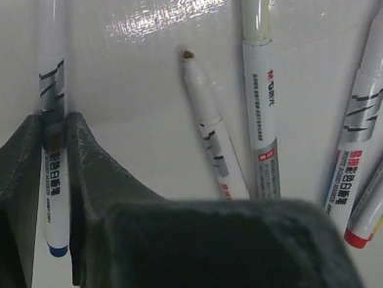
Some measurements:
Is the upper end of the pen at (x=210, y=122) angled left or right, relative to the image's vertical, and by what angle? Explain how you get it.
Ends: upper (x=186, y=51); lower (x=237, y=200)
Result: 19° left

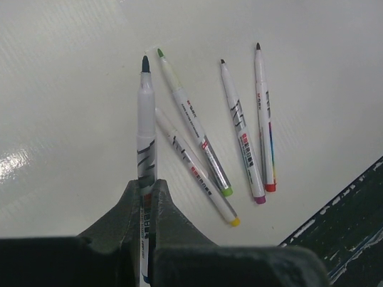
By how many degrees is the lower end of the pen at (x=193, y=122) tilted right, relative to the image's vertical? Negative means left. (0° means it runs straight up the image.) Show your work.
Ends: lower (x=229, y=195); upper (x=157, y=49)
Result: 26

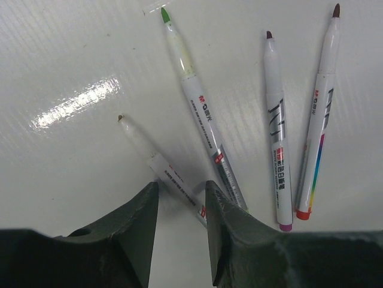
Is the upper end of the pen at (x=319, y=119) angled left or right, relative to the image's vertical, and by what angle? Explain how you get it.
Ends: upper (x=338, y=3); lower (x=302, y=219)
Result: 10° right

